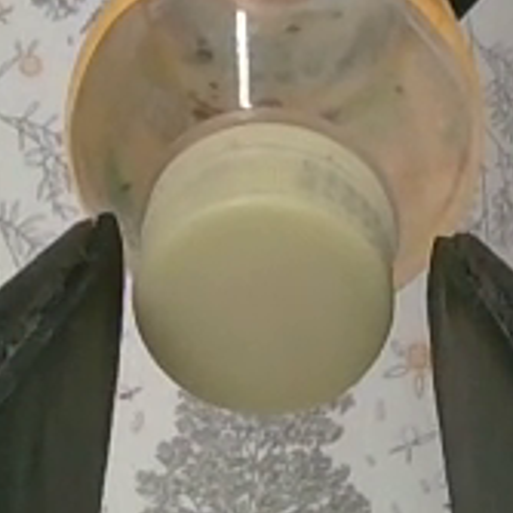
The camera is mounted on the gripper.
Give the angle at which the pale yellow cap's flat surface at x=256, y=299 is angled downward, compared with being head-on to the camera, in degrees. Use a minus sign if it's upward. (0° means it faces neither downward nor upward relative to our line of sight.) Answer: 24
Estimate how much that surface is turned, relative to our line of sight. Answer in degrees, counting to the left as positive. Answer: 7
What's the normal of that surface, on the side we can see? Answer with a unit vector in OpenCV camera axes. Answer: x=-0.12, y=0.37, z=-0.92
